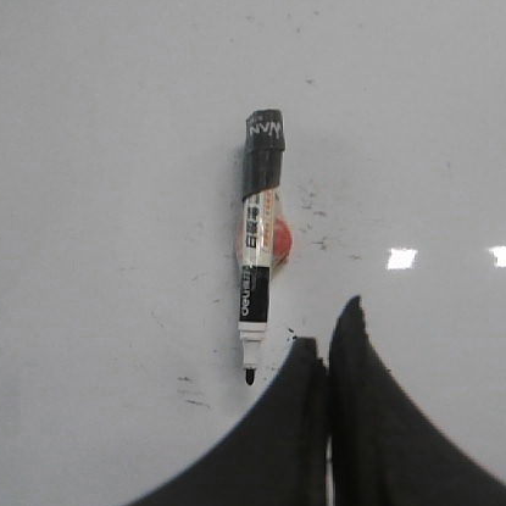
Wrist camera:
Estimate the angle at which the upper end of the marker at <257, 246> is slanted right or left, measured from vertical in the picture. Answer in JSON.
{"direction": "right", "degrees": 3}
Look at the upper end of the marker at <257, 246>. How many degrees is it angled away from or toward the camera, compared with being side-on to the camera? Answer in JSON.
{"direction": "away", "degrees": 5}
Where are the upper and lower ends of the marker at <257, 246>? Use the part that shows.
<264, 109> and <249, 384>
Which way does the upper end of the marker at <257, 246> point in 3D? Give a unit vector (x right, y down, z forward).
(0.05, -1.00, 0.07)
